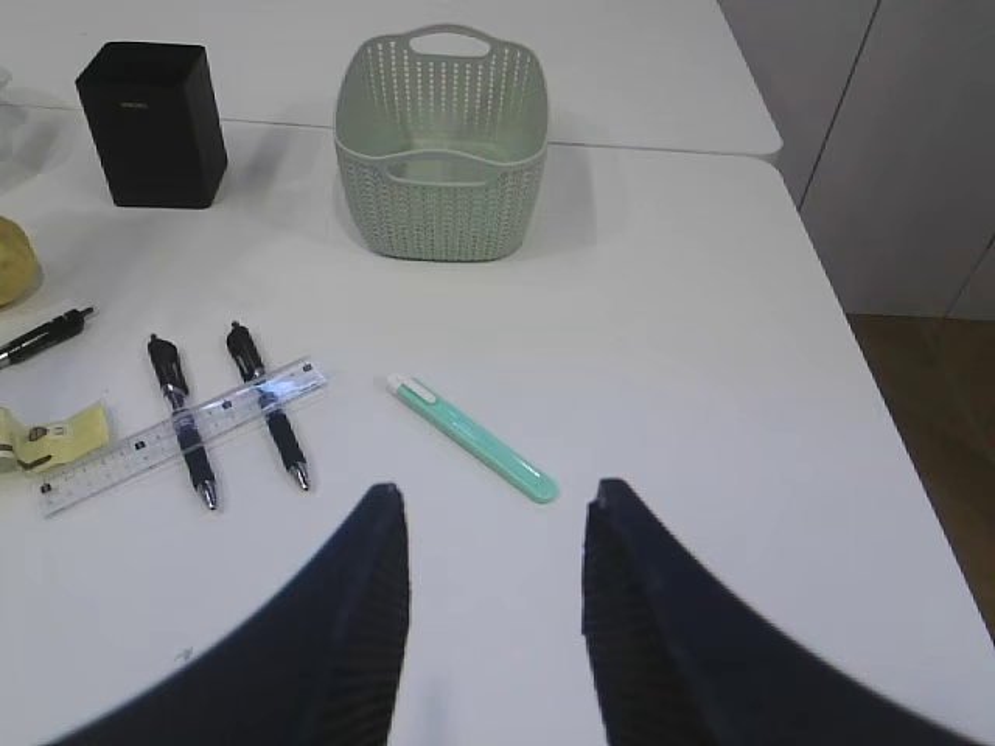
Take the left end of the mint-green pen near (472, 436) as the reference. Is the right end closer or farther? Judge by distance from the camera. Closer.
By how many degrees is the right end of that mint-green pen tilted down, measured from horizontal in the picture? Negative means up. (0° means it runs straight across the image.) 36
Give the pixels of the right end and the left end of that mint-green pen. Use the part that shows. (555, 498) and (390, 376)
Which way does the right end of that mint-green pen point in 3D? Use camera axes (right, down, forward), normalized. [0.76, 0.52, -0.39]
